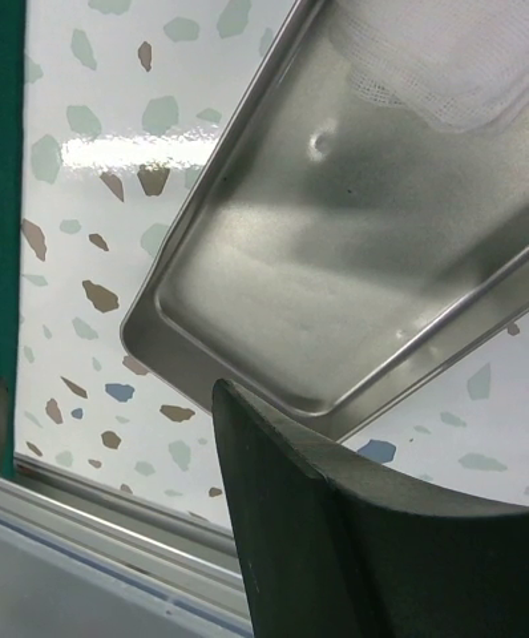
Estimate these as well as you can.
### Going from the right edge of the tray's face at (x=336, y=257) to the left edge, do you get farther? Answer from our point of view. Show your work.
Normal (right, down, forward): [-0.30, 0.53, -0.79]
Result: yep

